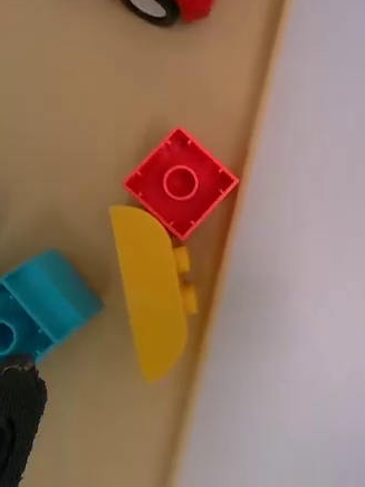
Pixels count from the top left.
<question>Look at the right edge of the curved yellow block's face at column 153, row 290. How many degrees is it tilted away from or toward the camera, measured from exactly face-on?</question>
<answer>toward by 4°</answer>
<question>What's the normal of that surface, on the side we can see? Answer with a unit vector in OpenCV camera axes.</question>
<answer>[-0.01, 0.02, -1.00]</answer>
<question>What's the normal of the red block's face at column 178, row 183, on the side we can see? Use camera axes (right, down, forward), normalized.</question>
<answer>[0.02, -0.05, -1.00]</answer>
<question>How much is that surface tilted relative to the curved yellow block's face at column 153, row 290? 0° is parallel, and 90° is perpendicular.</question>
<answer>5°</answer>
